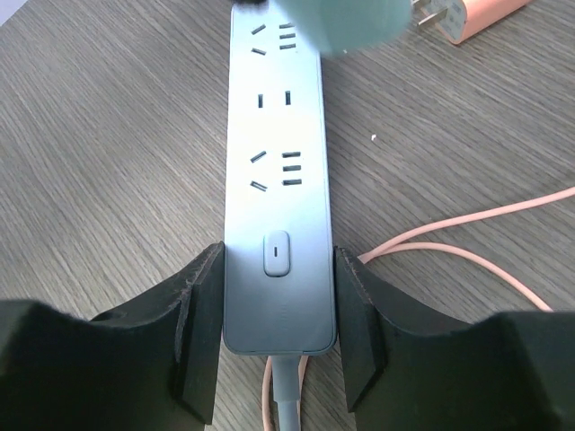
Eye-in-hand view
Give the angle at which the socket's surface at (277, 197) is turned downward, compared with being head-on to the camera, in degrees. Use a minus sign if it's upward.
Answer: -19
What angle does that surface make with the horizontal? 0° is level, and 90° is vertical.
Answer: 6°
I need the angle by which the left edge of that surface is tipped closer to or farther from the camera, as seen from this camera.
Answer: farther by 10°
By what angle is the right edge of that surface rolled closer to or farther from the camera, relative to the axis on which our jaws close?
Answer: closer by 8°
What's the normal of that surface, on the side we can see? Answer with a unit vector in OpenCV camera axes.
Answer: [-0.14, -0.28, -0.95]
